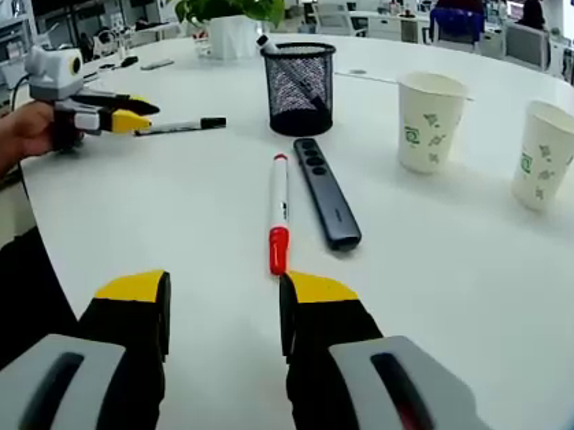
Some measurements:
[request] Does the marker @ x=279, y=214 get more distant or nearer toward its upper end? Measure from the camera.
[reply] More distant
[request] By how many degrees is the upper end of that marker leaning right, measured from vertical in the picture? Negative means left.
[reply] 1
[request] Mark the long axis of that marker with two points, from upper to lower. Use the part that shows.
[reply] x=279, y=154 and x=277, y=274
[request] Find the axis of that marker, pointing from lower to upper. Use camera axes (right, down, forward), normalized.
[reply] (-0.02, -0.67, 0.74)
